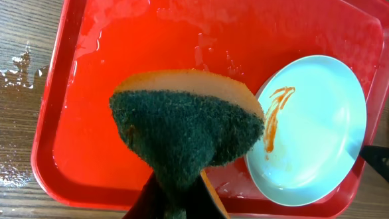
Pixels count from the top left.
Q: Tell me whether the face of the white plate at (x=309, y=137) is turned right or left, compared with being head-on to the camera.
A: Right.
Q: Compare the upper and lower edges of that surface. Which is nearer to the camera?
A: Upper.
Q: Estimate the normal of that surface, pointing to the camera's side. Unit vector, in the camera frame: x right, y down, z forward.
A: x=0.38, y=0.19, z=-0.90
